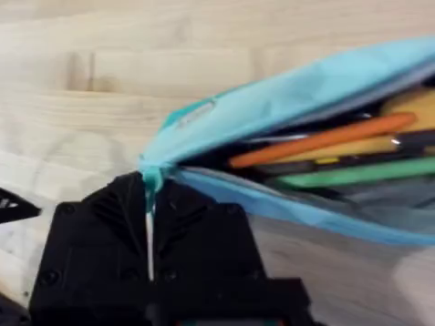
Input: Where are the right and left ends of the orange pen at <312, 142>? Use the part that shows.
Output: <416, 116> and <229, 164>
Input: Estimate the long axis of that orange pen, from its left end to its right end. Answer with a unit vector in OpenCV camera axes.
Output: x=0.91, y=-0.25, z=-0.34
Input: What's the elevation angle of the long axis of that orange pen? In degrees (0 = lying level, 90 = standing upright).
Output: 0 deg.
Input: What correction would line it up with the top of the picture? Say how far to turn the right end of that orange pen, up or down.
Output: Turn it down by 14 deg.
